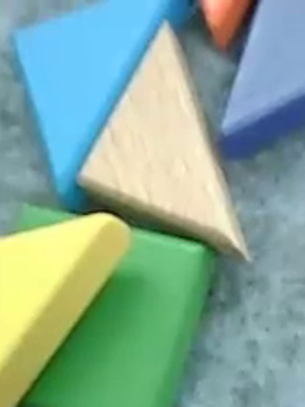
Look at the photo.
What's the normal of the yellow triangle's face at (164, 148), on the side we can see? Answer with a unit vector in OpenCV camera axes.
[-0.33, -0.43, -0.84]
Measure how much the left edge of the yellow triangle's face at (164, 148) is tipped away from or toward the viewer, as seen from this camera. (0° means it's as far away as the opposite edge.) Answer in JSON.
{"direction": "away", "degrees": 21}
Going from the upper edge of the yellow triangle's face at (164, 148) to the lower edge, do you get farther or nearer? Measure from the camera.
Nearer.
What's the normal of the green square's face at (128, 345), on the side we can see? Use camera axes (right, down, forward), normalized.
[-0.25, -0.41, -0.88]
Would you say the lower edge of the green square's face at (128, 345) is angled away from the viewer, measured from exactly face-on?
No.
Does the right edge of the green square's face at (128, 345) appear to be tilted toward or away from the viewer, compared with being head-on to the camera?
Toward.
